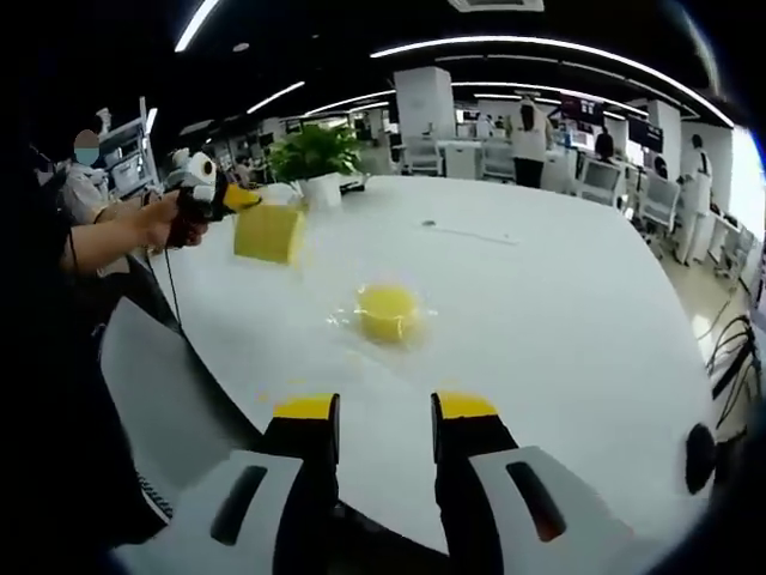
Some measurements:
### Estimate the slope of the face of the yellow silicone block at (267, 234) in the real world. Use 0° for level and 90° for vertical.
60 degrees.

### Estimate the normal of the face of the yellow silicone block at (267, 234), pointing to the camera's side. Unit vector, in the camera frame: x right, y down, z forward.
x=0.02, y=0.09, z=-1.00

